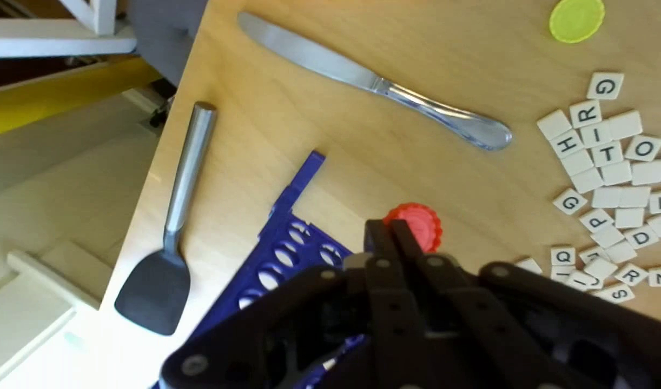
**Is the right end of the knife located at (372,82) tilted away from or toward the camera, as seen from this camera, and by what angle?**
toward the camera by 3°

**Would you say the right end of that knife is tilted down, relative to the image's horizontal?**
yes

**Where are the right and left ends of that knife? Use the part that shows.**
(509,144) and (236,20)

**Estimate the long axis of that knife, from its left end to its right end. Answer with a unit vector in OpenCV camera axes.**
[0.90, 0.43, -0.02]

